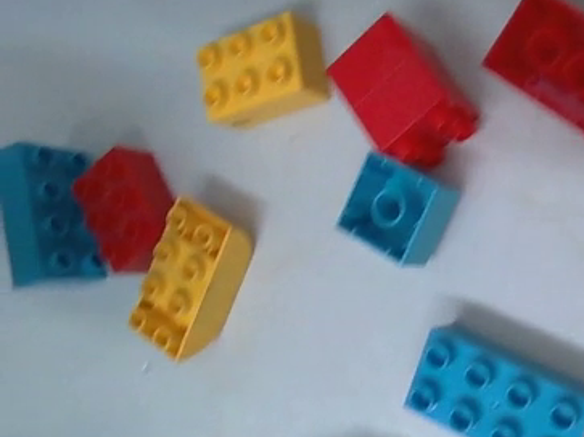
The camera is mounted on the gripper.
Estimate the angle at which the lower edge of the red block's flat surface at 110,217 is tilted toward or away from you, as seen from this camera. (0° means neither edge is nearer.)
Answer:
toward by 3 degrees
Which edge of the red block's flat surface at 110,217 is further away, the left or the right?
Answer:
left
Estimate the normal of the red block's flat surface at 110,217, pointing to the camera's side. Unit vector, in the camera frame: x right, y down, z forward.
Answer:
[-0.58, -0.05, -0.82]
